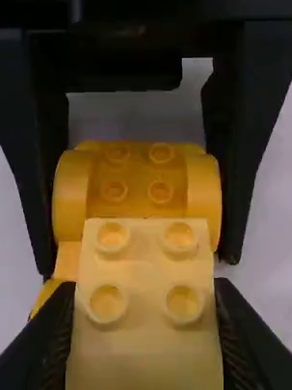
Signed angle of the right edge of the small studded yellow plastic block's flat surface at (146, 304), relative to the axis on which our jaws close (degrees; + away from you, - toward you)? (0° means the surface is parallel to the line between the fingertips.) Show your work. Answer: Normal (right, down, forward): x=0.01, y=-0.55, z=-0.84
Line between the fingertips: x=1.00, y=-0.01, z=-0.02
Result: 2
